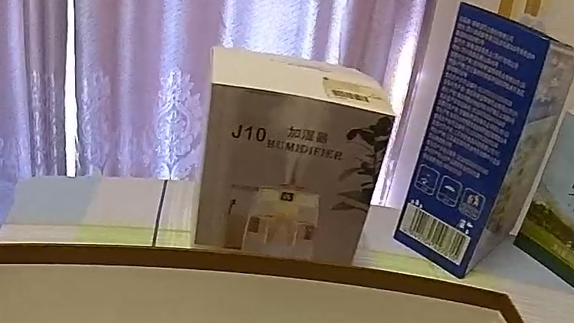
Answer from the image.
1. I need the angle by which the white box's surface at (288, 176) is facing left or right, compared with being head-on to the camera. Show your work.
Normal (right, down, forward): [0.10, 0.39, -0.92]
Result: 6 degrees right
